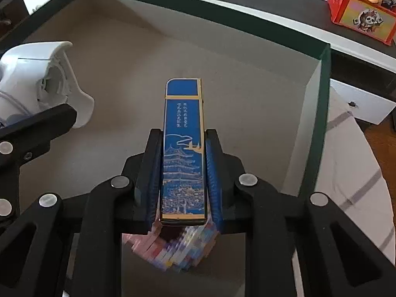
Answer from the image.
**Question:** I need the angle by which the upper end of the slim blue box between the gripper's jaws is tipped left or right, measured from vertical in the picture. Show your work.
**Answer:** Ends: upper column 183, row 78; lower column 184, row 225
Result: left by 1 deg

